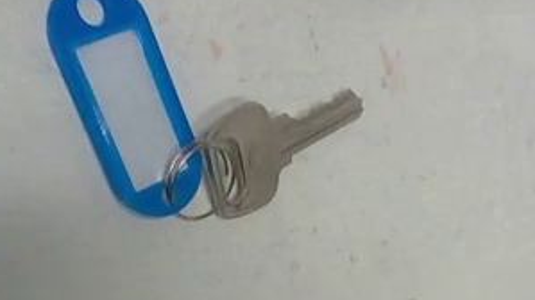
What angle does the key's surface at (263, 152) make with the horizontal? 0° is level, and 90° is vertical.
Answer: 2 deg
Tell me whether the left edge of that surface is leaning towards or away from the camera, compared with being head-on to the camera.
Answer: towards the camera
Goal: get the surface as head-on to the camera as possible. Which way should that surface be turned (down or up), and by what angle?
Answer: turn it down by 4 deg
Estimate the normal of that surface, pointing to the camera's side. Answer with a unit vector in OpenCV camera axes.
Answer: (0.60, -0.06, -0.80)
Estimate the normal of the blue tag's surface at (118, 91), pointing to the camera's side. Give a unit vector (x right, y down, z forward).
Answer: (0.58, -0.09, -0.81)
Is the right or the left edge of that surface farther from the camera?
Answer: the right edge
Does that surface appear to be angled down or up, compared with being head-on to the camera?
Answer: up
